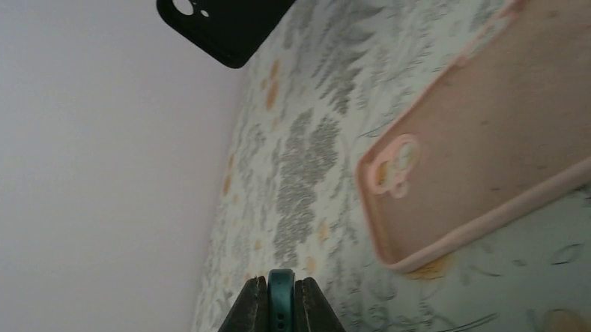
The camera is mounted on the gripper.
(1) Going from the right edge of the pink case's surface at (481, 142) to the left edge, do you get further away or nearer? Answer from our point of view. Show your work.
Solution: Normal (right, down, forward): (-0.88, -0.21, -0.43)
Result: further away
